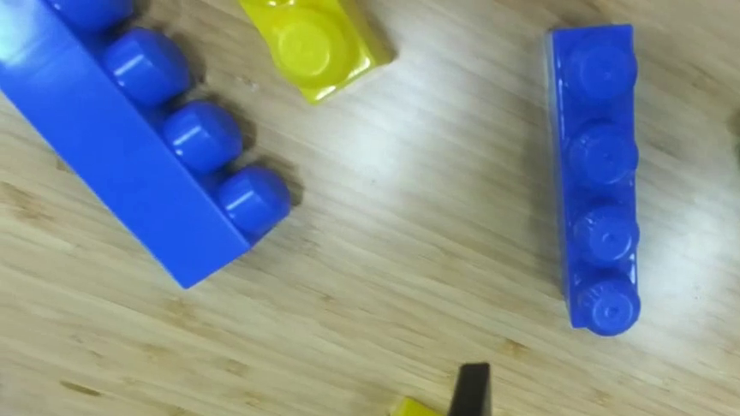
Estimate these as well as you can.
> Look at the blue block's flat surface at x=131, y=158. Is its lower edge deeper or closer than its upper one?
deeper
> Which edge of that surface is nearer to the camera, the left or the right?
right
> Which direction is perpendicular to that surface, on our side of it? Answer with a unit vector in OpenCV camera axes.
(-0.16, 0.22, -0.96)
